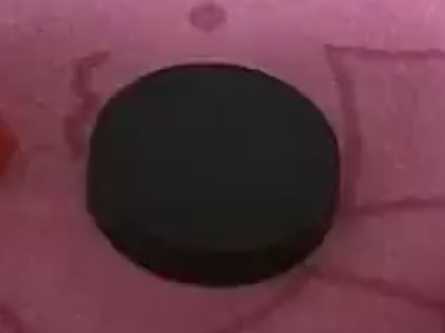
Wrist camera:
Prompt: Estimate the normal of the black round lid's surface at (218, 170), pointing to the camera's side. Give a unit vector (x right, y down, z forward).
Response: x=0.08, y=-0.66, z=-0.75

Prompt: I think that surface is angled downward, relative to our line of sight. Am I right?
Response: no

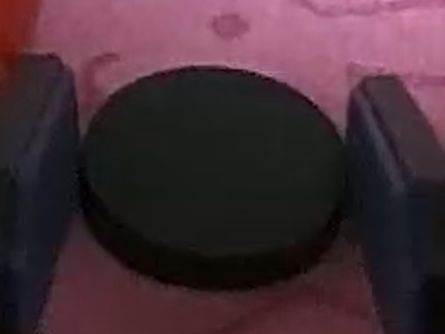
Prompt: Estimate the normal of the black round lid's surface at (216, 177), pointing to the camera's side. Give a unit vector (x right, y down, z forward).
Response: x=0.09, y=-0.69, z=-0.72

